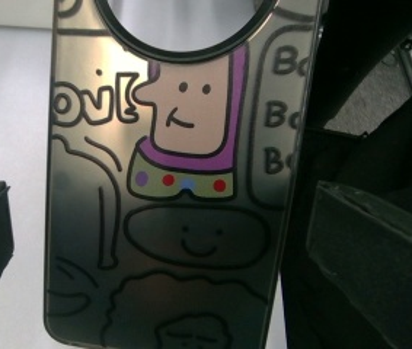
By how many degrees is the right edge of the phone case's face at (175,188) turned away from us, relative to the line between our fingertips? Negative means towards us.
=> -6
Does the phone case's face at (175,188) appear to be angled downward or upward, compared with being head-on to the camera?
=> Down.
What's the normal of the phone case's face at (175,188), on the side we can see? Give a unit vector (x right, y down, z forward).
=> x=0.14, y=0.18, z=-0.97
